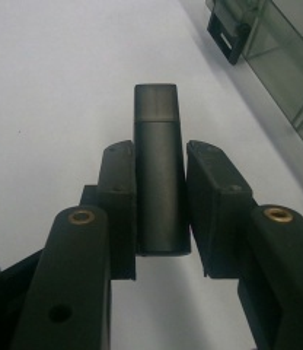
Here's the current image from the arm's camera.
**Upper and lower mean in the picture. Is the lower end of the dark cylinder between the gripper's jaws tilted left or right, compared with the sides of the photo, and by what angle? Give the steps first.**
Ends: lower (x=165, y=255); upper (x=153, y=84)
Result: 4° right.

